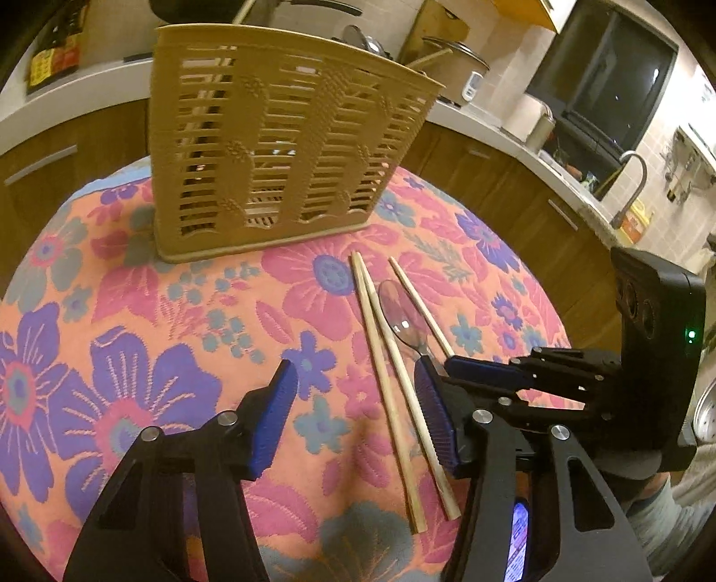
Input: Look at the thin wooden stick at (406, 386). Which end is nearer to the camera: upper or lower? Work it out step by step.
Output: Ends: lower (453, 519); upper (356, 252)
Axis, upper to lower (right, down, forward): [0.29, 0.81, -0.51]
Result: lower
